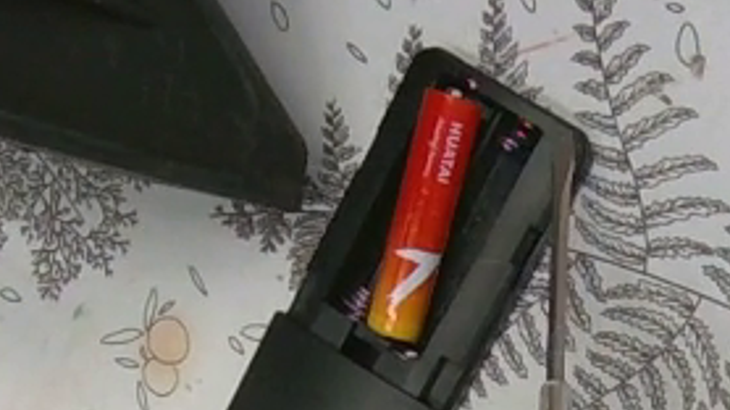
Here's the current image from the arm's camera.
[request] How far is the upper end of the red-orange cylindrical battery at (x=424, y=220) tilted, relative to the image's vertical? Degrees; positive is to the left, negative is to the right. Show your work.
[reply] Ends: upper (x=459, y=93); lower (x=390, y=339)
Result: -16
